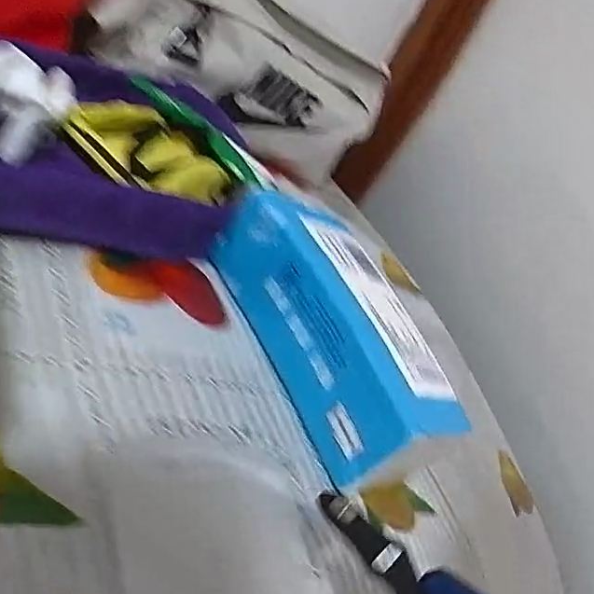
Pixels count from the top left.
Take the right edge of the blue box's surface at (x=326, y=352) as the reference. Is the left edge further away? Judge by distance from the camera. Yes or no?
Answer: Yes
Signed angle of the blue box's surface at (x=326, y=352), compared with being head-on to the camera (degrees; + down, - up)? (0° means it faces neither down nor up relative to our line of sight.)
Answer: -1
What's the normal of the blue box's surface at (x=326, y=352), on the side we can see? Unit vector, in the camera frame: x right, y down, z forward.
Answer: (-0.65, -0.06, -0.76)
